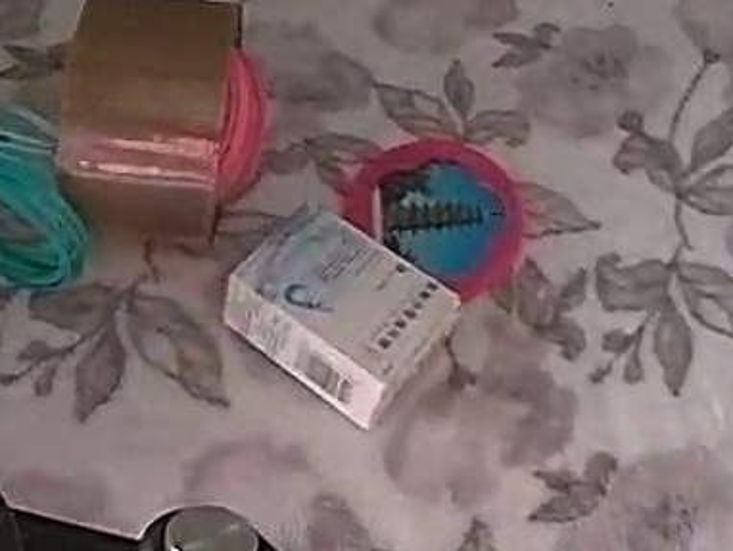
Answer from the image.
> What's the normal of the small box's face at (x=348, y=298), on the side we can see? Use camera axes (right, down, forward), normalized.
[0.18, -0.60, -0.78]
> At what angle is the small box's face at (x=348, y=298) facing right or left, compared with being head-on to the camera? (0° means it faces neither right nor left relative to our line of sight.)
12° right.
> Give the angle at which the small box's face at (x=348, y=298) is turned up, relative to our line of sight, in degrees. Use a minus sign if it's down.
36
